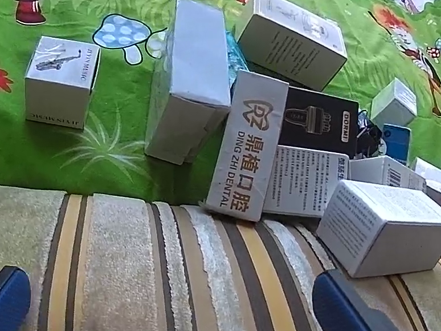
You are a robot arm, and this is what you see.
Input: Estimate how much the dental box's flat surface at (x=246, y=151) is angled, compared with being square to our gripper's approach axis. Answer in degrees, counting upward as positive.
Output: 22
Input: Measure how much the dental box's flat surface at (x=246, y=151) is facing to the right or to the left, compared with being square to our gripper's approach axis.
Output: Left by 3 deg
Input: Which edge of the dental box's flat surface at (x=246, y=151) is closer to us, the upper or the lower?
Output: Lower
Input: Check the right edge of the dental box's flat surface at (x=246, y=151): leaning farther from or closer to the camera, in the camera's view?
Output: Farther
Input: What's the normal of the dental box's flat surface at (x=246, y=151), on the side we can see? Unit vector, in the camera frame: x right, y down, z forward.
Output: x=0.11, y=-0.13, z=-0.99
